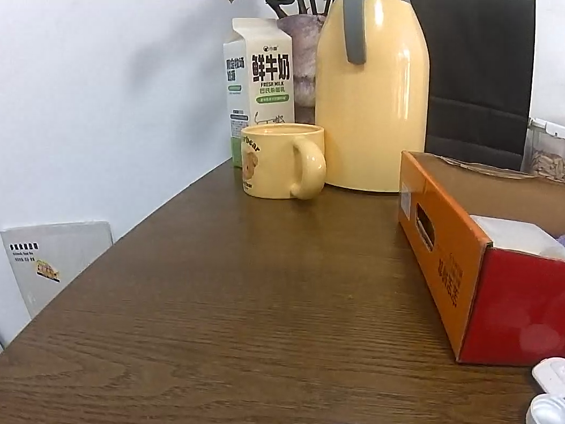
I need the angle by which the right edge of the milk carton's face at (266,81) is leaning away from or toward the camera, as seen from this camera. 29 degrees away
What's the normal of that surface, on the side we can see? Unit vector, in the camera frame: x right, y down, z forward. [0.51, 0.26, -0.82]
